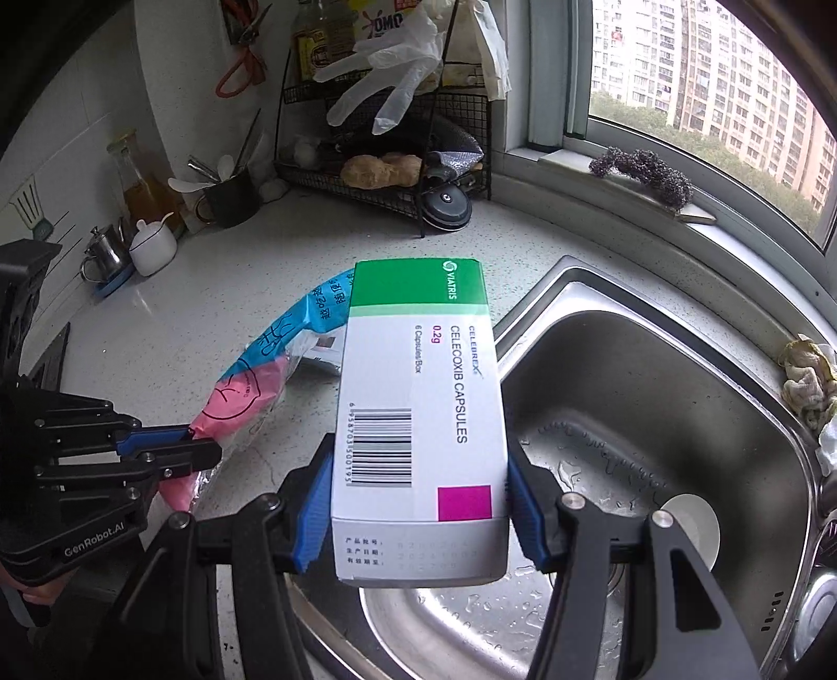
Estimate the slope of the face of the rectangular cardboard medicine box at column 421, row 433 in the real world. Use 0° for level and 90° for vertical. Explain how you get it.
Normal (right, down, forward): [-0.03, -0.49, -0.87]
Up: [-0.06, -0.65, -0.76]
Result: 11 degrees

